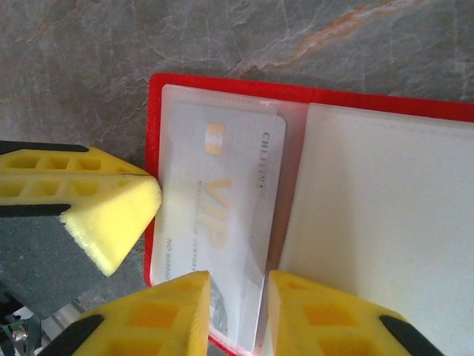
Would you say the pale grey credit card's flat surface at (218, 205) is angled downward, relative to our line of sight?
yep
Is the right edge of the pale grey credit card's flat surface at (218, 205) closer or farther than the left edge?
closer
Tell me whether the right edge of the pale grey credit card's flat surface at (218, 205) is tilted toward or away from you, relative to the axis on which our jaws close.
toward
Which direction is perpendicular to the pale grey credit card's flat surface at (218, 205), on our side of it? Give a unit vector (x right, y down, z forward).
[-0.59, 0.12, -0.80]
